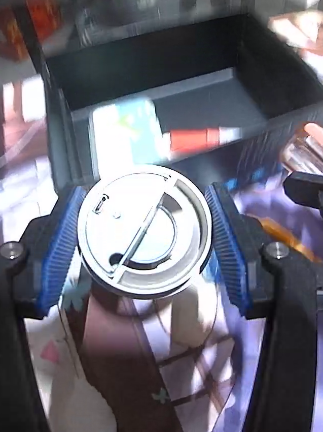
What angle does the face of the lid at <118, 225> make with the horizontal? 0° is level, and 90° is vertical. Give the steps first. Normal (right, down, forward): x=0.08, y=-0.14, z=-0.99
Up: x=-0.04, y=-0.39, z=-0.92
Result: 16 deg
